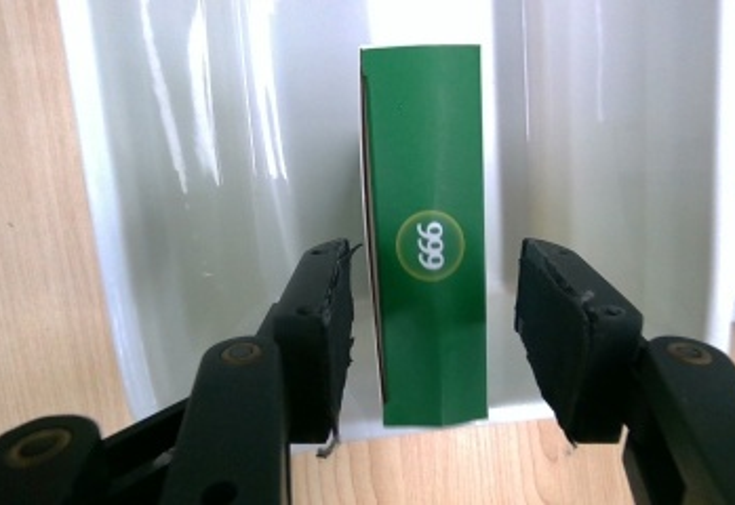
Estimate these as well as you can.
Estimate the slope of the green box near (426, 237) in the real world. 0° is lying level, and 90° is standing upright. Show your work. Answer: Ends: upper (415, 45); lower (436, 424)
Axis, lower to upper (right, down, forward): x=-0.07, y=-0.99, z=-0.11
Up: x=0.00, y=0.16, z=-0.99
Result: 3 degrees
